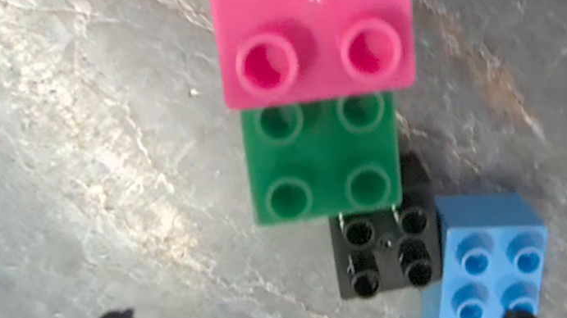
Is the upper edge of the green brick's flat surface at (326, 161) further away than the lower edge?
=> No.
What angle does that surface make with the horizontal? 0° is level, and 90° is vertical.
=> 3 degrees.
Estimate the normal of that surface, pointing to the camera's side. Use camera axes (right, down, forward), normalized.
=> x=0.04, y=0.39, z=-0.92
